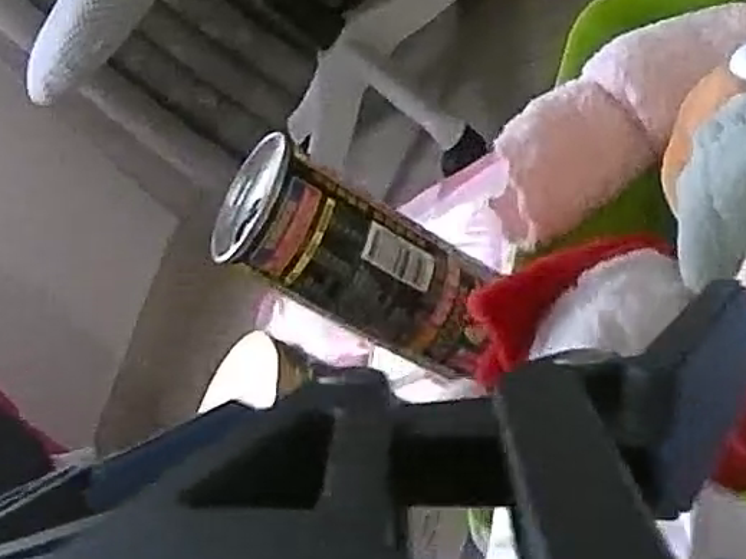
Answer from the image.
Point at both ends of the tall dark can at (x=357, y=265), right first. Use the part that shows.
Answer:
(x=489, y=338) and (x=229, y=186)
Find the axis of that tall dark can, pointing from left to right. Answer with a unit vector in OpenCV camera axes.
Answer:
x=0.82, y=0.43, z=0.38
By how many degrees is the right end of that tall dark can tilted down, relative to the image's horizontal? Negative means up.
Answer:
30
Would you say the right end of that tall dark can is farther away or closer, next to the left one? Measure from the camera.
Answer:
Farther away
